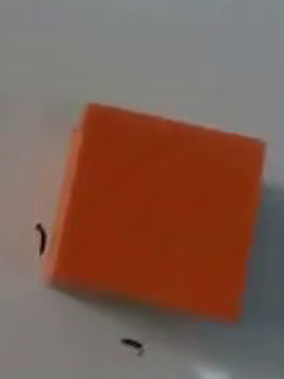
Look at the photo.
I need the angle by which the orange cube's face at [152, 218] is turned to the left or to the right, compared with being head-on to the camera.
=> Right by 5 degrees
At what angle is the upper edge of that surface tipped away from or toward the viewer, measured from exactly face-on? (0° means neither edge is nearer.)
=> Away by 8 degrees
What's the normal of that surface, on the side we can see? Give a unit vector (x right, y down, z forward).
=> (0.07, -0.16, -0.98)
